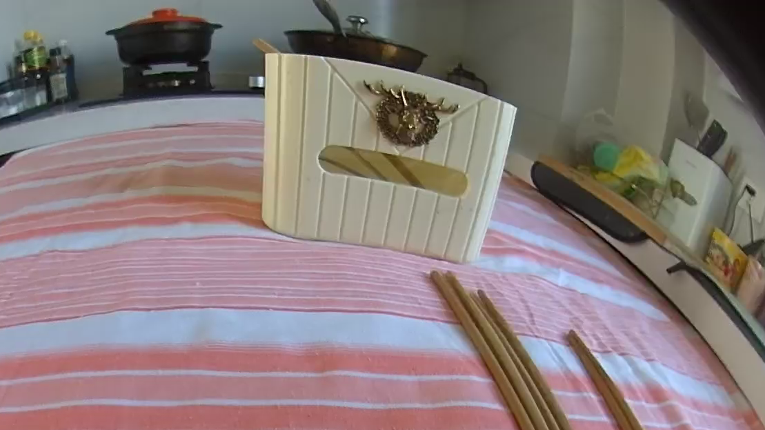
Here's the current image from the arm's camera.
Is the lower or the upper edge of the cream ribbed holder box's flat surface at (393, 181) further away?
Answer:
the lower edge
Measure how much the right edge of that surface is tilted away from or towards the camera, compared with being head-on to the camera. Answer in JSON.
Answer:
{"direction": "away", "degrees": 13}
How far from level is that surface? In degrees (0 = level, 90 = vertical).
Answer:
89 degrees
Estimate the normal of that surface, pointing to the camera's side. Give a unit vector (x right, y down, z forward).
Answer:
[0.18, 0.34, -0.92]
